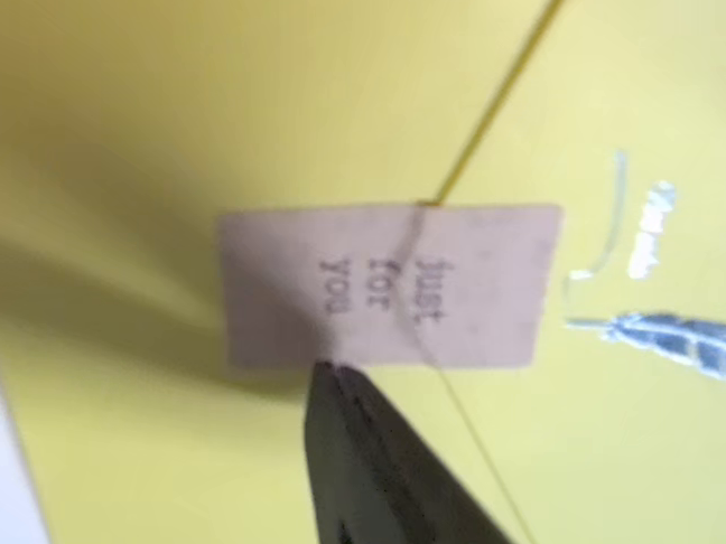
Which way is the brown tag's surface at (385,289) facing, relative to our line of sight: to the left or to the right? right
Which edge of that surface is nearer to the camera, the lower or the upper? upper
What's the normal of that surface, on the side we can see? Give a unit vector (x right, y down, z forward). x=0.23, y=0.67, z=-0.70
